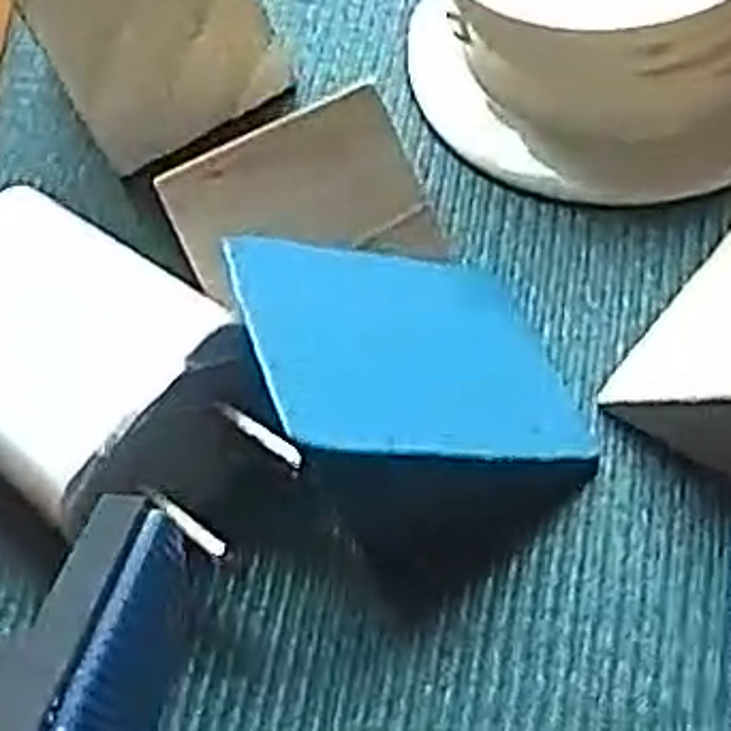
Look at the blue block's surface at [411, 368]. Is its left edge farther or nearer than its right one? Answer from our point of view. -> Nearer.
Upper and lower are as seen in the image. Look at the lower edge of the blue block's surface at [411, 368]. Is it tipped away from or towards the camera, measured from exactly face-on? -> Towards.
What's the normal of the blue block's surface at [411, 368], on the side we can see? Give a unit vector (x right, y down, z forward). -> [0.45, -0.67, -0.60]
